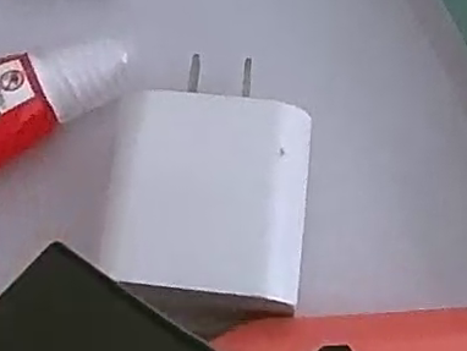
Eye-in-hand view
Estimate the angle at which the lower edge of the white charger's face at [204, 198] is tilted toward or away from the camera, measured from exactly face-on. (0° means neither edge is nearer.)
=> 19 degrees toward the camera
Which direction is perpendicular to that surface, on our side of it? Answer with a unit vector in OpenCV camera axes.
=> x=0.01, y=-0.35, z=-0.94
